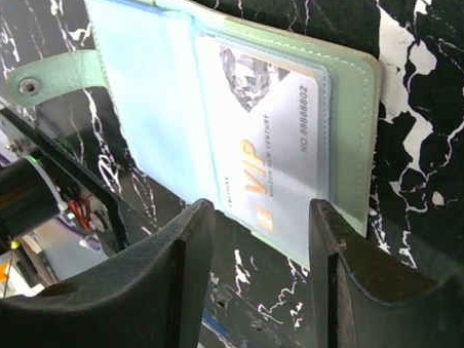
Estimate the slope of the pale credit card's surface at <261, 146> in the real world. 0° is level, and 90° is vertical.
0 degrees
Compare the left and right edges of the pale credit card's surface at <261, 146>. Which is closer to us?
right
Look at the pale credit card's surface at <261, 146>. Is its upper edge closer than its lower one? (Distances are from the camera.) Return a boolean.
true
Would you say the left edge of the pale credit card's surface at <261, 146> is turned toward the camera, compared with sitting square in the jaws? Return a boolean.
false
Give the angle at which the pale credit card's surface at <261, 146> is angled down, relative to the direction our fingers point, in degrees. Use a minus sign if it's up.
-11
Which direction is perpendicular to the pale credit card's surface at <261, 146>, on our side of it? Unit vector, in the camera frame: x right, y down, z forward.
[-0.71, 0.50, -0.49]
